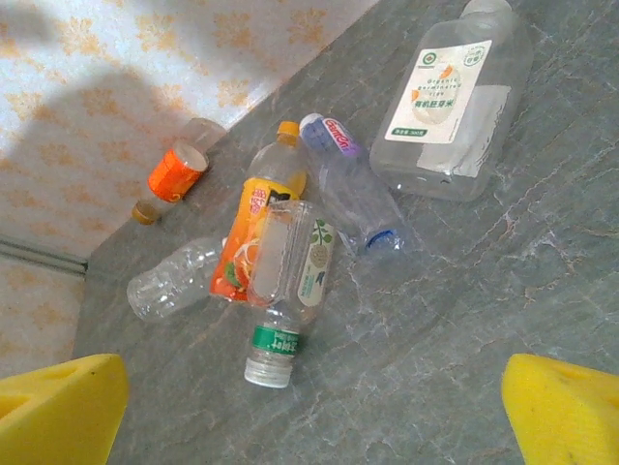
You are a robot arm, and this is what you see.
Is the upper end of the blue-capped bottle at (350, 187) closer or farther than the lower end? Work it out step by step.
Ends: upper (312, 112); lower (387, 260)
Axis, lower to upper (right, down, forward): x=-0.28, y=-0.76, z=0.59
Result: Farther

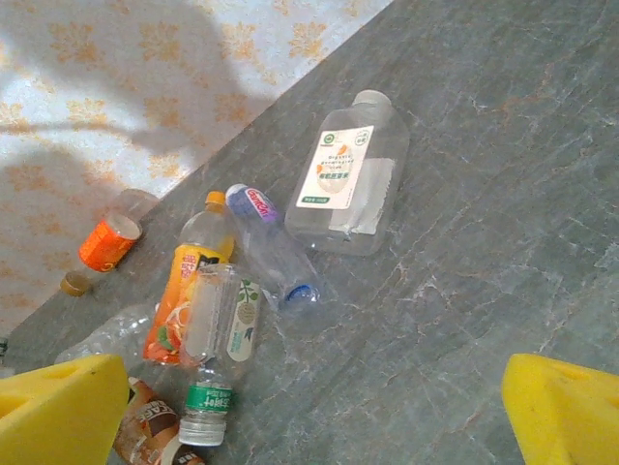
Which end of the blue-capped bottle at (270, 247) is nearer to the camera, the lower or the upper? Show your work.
Ends: upper (236, 184); lower (305, 309)
Axis, lower to upper (right, down, forward): x=-0.43, y=-0.63, z=0.64
Result: The lower end

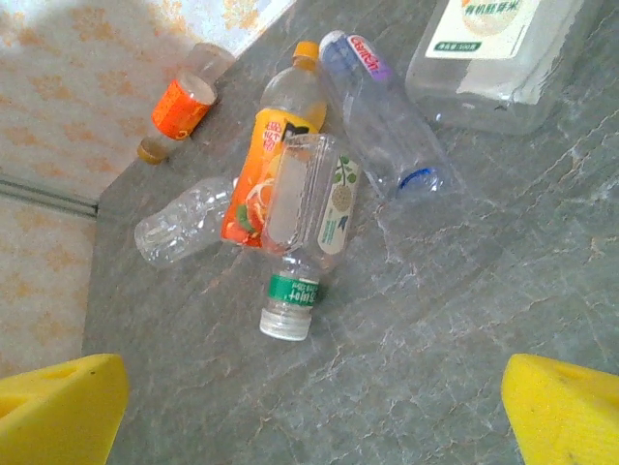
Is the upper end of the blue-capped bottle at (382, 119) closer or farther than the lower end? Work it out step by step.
Ends: upper (331, 31); lower (429, 202)
Axis, lower to upper (right, down, forward): x=-0.29, y=-0.82, z=0.49
Result: Farther

